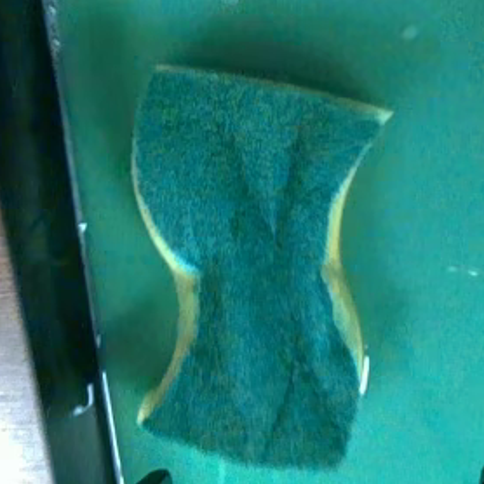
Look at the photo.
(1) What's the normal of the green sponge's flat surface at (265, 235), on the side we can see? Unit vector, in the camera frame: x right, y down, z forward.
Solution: (0.00, 0.14, -0.99)
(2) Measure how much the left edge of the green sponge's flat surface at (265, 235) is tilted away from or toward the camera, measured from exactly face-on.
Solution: Toward by 2°.
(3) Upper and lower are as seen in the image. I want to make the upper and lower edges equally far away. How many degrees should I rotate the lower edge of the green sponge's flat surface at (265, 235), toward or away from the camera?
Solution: Turn it toward the camera by 8°.
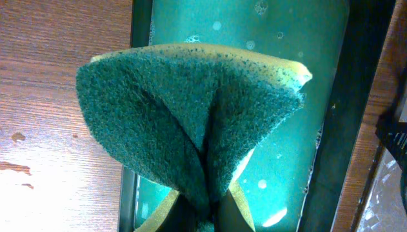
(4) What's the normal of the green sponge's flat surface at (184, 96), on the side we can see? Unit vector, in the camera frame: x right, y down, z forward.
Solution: (-0.01, 0.28, -0.96)
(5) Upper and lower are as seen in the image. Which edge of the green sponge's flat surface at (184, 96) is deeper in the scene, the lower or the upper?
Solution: Lower.
